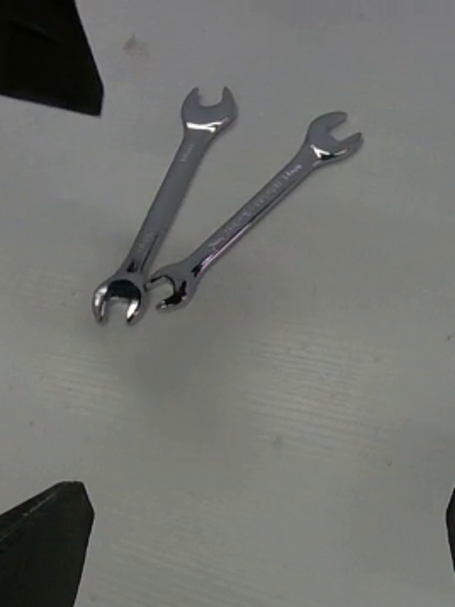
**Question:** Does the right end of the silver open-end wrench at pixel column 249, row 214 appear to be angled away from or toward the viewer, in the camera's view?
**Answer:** Away from the viewer

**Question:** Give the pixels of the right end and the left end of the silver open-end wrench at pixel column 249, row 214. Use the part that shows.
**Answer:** column 349, row 119 and column 155, row 305

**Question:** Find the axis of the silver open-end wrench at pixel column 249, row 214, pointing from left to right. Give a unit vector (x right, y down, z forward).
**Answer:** (0.71, -0.68, 0.18)

